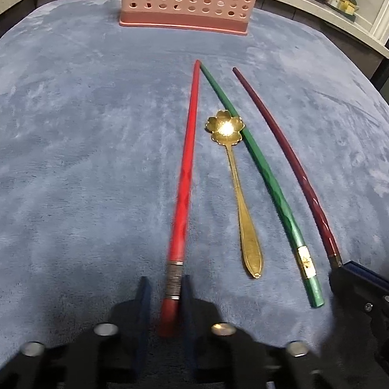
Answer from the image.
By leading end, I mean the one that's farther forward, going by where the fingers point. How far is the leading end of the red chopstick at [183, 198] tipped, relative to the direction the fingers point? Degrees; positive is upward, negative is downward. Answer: 51
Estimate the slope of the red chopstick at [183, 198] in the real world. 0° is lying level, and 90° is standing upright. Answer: 0°
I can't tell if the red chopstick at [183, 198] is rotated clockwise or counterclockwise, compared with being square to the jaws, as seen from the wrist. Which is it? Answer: CW
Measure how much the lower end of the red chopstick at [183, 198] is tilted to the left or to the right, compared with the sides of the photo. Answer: 7° left
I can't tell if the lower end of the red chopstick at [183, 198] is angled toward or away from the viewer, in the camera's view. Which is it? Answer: toward
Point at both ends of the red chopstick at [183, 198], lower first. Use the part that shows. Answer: [165, 336] and [197, 60]
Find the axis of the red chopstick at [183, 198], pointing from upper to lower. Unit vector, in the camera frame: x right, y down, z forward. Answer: (-0.08, 0.86, -0.51)
